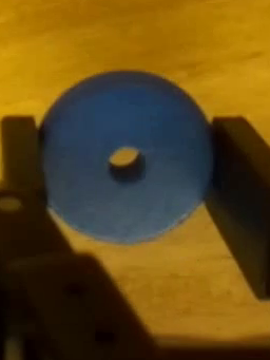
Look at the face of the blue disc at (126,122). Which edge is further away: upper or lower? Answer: the lower edge
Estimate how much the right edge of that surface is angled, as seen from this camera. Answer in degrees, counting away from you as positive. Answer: 8
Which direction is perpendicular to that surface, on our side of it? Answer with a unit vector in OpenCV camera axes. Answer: [0.14, 0.22, -0.97]
